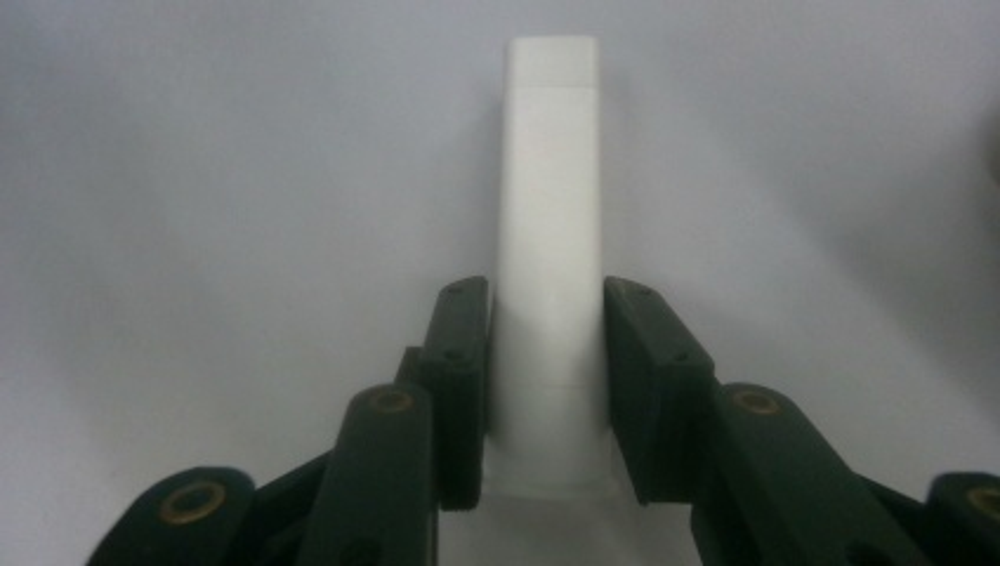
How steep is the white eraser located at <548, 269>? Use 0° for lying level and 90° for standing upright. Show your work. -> Ends: lower <544, 497>; upper <551, 37>
Axis, upper to lower (right, down, forward): x=-0.04, y=0.97, z=-0.24
Up: x=-0.09, y=-0.16, z=-0.98
Result: 5°
